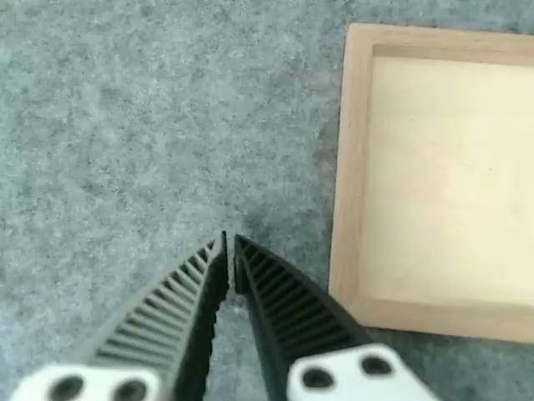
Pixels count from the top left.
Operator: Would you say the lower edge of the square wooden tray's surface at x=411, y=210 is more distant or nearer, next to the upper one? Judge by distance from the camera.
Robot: nearer
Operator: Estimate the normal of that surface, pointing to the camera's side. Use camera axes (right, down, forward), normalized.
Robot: (-0.08, -0.18, -0.98)
